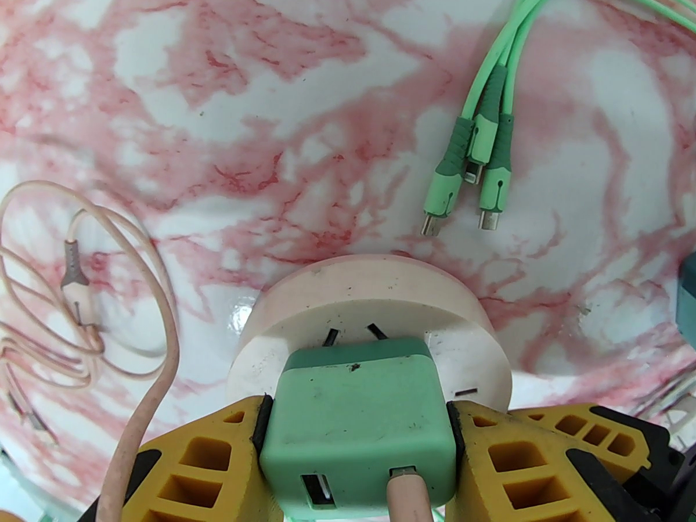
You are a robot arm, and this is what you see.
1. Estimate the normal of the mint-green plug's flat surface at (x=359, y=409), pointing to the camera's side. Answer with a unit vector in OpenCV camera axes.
[-0.13, -0.93, -0.34]
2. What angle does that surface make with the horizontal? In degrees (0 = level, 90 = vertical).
86°
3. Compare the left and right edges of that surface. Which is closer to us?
right
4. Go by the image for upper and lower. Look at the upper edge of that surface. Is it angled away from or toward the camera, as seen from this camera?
away
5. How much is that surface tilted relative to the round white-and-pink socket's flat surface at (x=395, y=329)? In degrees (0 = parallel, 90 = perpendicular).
85°
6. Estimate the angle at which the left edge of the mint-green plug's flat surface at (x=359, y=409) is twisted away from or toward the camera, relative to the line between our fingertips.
8° away
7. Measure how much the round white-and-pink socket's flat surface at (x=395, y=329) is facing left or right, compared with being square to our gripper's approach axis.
1° left
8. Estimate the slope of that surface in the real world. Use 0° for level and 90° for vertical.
3°
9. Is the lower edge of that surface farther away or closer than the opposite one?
farther away
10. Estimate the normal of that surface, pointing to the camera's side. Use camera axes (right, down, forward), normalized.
[0.00, 0.42, -0.91]
